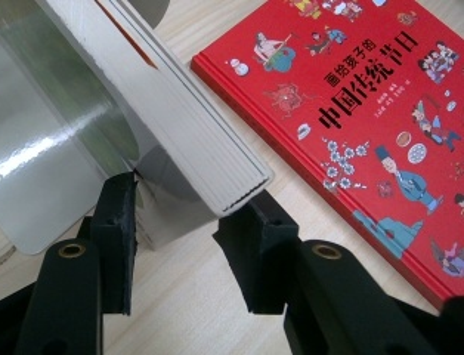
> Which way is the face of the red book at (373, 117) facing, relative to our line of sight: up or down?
up
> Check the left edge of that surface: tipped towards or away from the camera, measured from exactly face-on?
towards
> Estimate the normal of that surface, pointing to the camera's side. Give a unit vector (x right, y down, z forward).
[0.32, -0.27, -0.91]
